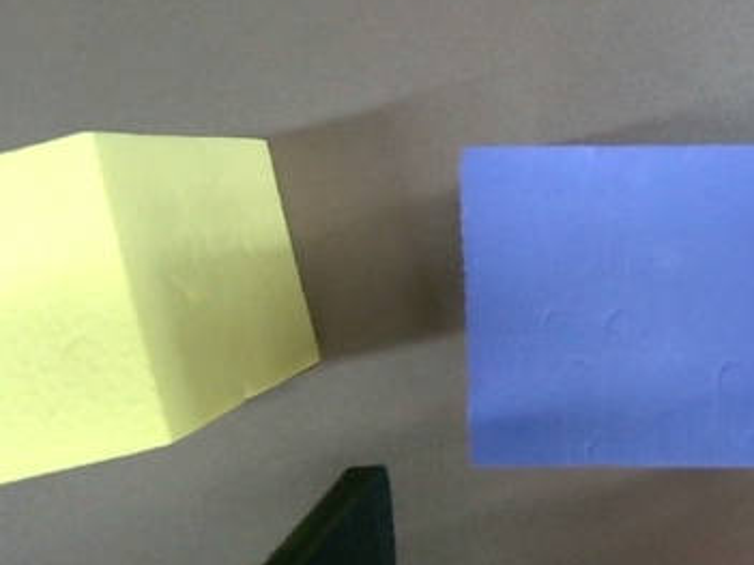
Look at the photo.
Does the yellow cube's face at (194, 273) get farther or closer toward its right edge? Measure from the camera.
farther
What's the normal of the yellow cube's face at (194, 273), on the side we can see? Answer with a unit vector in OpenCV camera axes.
(0.89, -0.21, -0.40)
